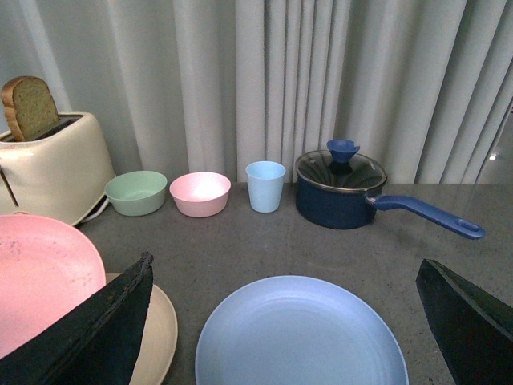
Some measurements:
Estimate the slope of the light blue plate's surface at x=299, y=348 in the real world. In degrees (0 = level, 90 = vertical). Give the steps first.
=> Normal (right, down, forward): [0.02, -0.85, -0.53]
Up: [0.01, -0.86, -0.51]
Result: 1 deg.
